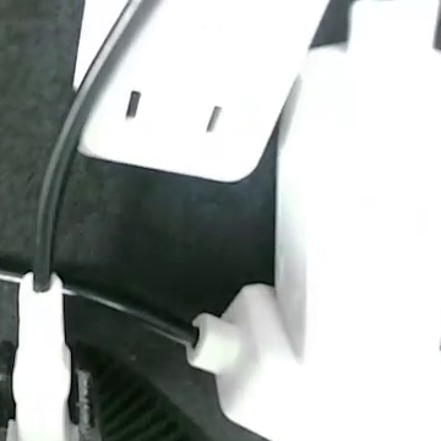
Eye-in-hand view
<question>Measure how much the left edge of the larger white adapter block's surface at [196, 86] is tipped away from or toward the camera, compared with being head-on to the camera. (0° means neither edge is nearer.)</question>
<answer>5° toward the camera</answer>
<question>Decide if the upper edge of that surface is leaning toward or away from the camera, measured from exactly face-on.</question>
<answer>toward the camera</answer>
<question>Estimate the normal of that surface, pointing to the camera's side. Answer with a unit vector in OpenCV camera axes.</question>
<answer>(0.11, 0.55, -0.83)</answer>
